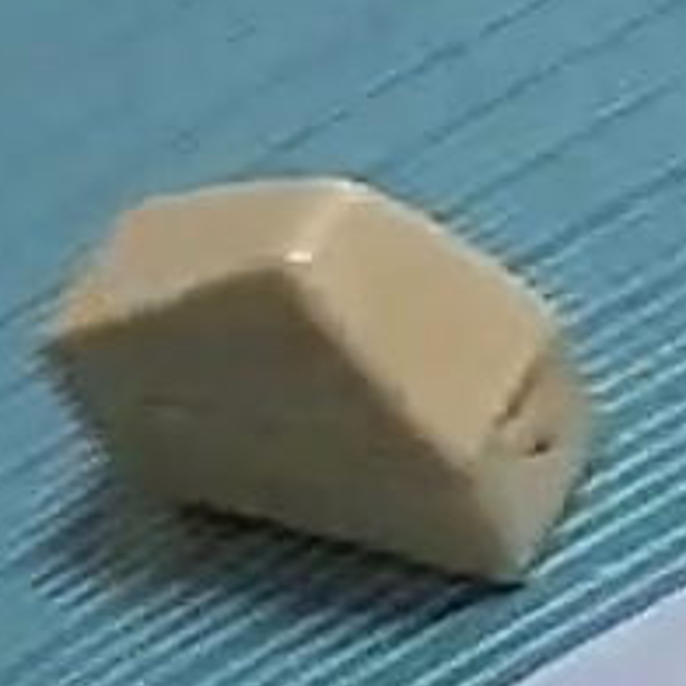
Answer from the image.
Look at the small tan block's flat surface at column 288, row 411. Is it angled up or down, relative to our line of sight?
down
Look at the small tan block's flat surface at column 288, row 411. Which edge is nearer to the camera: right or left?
the right edge
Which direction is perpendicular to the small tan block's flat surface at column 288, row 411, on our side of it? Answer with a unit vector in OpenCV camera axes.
(-0.53, 0.63, -0.57)
